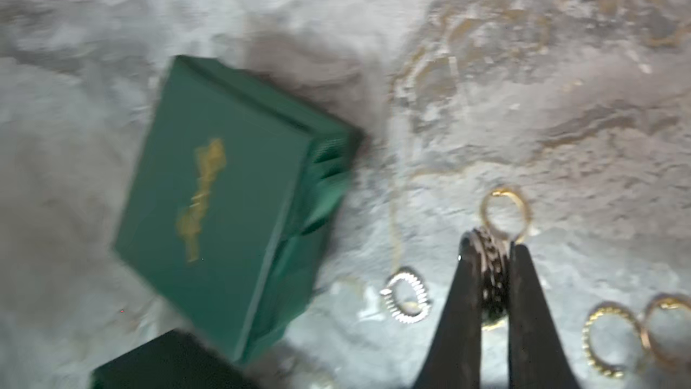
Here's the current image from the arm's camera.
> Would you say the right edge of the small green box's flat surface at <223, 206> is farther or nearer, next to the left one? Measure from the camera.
Nearer.
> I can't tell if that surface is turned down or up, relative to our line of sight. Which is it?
Down.
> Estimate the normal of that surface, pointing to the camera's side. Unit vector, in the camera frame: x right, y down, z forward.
x=-0.64, y=0.17, z=-0.75
